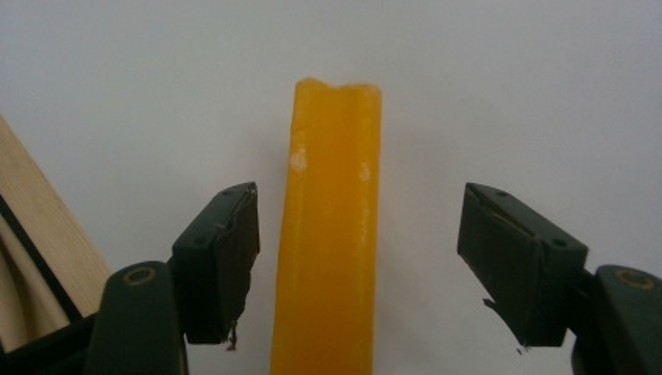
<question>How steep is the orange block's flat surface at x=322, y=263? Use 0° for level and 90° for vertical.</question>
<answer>2 degrees</answer>
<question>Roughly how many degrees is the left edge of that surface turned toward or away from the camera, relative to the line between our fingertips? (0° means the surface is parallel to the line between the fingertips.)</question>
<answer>2 degrees away</answer>
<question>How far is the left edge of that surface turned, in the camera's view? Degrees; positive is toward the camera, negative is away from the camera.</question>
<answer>-3</answer>
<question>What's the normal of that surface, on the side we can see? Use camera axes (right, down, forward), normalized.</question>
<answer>(-0.02, -0.14, -0.99)</answer>
